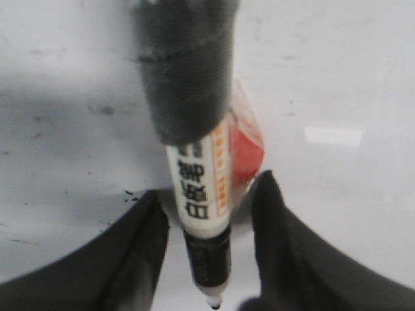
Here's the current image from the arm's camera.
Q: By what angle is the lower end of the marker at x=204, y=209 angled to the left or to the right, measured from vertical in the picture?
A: 4° to the right
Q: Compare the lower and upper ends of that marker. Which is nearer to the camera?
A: the upper end
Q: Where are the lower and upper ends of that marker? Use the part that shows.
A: x=211, y=309 and x=198, y=120
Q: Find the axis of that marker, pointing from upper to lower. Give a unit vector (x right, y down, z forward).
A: [0.04, 0.77, 0.63]
